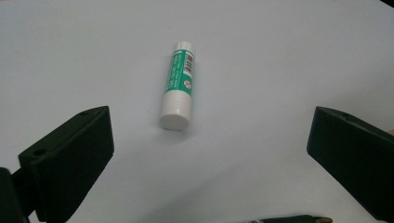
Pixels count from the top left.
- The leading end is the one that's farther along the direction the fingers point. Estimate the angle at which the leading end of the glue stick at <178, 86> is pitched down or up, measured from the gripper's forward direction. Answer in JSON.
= {"direction": "up", "degrees": 39}
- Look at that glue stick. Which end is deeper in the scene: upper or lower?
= Upper.
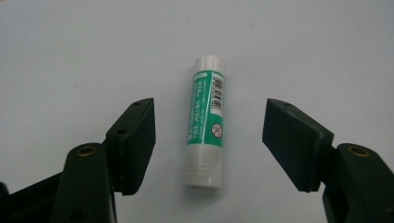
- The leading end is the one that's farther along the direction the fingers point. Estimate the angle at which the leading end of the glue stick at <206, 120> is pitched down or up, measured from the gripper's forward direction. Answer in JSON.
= {"direction": "up", "degrees": 50}
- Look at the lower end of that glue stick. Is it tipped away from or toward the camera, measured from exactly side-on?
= Toward.
